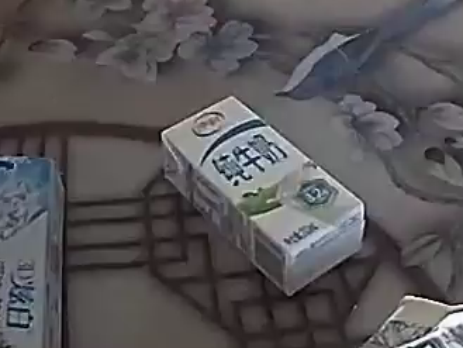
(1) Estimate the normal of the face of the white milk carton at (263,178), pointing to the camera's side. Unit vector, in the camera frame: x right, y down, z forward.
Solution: (-0.02, -0.69, -0.72)
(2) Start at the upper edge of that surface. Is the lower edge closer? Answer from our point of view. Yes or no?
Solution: Yes.
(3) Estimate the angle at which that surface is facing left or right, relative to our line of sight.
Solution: 0°.
